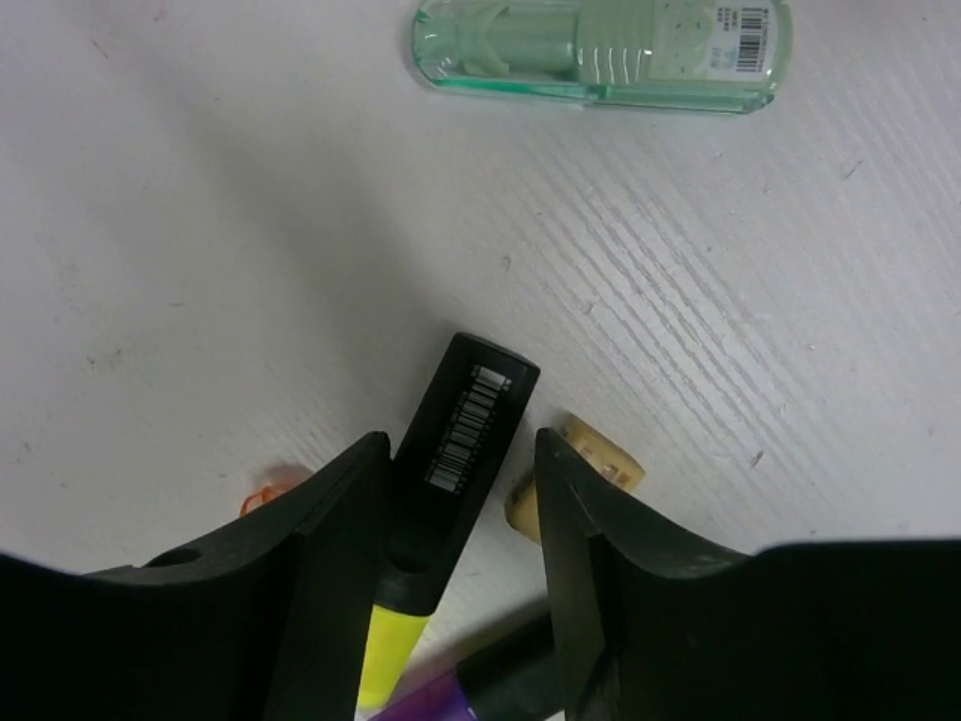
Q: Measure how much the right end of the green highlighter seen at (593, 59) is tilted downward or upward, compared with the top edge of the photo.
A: 3° downward
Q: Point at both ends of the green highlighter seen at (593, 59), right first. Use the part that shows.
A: (786, 69) and (413, 50)
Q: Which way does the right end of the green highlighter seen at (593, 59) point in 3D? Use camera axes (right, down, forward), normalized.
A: (1.00, 0.05, -0.01)
